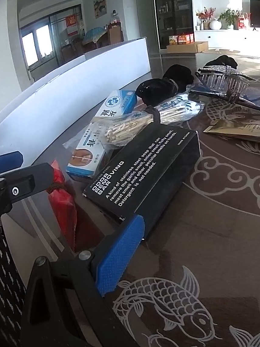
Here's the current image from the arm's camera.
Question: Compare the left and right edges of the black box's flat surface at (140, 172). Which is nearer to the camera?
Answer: right

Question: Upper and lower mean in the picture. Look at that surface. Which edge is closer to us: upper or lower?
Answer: lower

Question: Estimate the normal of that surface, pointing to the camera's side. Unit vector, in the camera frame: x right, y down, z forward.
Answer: (-0.34, -0.64, -0.69)

